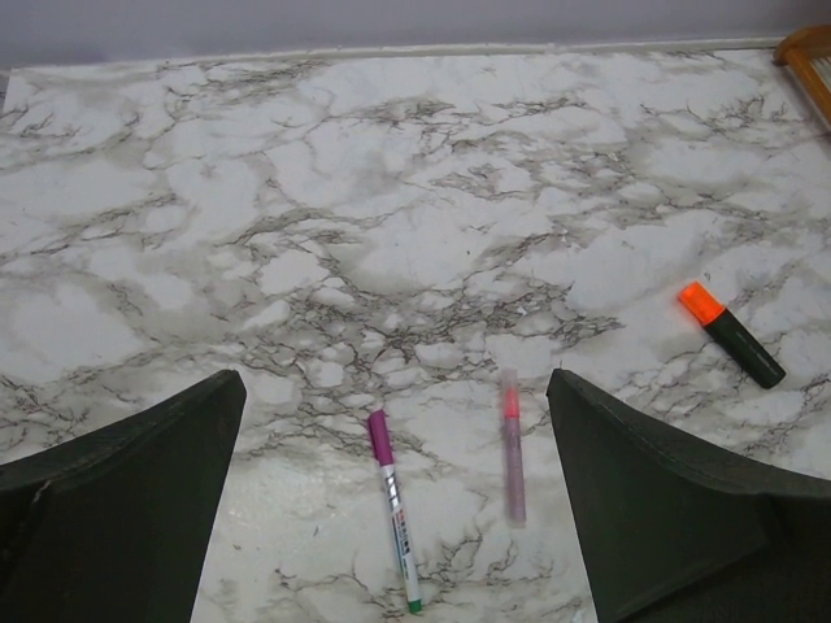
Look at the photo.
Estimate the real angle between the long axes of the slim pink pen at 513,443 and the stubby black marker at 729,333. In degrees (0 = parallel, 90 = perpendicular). 38 degrees
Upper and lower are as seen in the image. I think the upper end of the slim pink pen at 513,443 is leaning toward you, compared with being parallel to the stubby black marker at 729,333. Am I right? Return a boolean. false
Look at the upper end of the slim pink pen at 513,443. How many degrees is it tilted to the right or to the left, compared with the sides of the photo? 3 degrees to the left
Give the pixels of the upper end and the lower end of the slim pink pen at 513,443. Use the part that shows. 509,370 and 517,522
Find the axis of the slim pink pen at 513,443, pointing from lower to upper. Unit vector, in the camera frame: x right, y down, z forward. x=0.00, y=-0.94, z=0.35
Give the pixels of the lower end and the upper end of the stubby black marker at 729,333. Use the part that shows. 776,383 and 686,287
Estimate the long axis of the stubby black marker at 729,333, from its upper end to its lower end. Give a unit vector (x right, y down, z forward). x=0.61, y=0.76, z=-0.22
